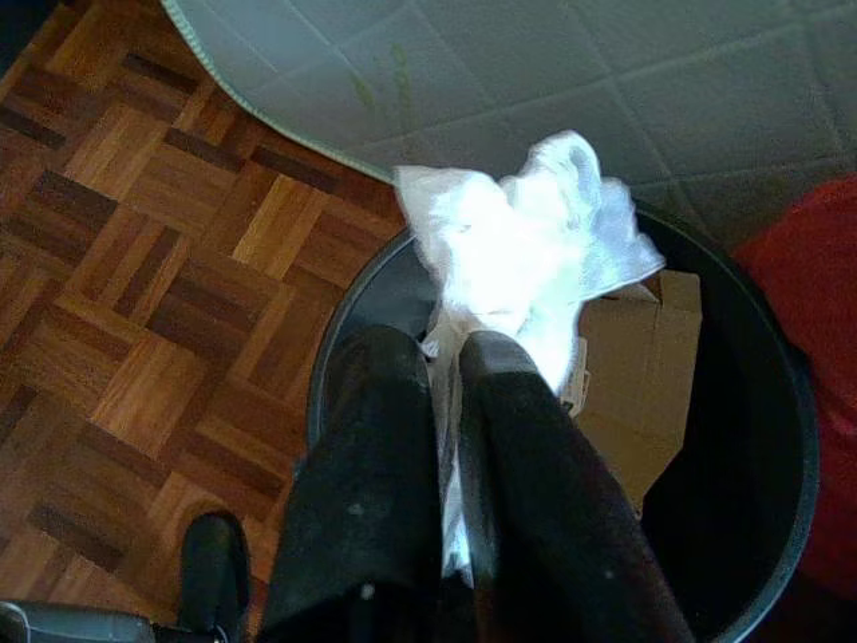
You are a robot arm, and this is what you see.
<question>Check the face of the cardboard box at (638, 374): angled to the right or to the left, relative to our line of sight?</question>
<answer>left</answer>
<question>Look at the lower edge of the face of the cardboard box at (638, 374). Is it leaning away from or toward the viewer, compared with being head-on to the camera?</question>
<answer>away</answer>
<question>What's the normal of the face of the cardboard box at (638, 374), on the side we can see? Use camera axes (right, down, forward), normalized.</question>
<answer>(-0.76, 0.16, -0.63)</answer>
